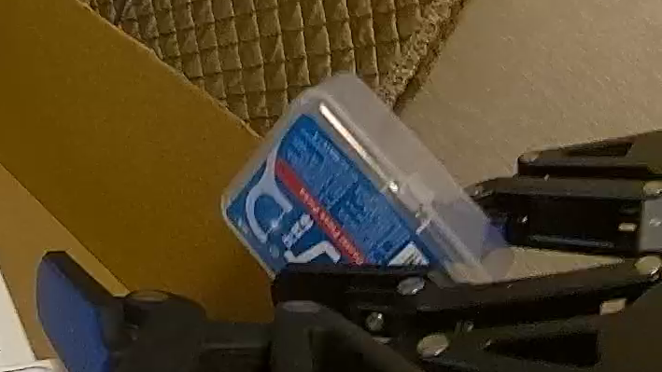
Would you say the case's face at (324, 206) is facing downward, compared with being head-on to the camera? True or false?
true
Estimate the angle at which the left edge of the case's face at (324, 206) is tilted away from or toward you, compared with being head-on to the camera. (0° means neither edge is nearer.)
away by 26 deg
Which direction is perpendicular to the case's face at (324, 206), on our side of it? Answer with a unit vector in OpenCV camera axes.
[-0.40, 0.33, -0.86]
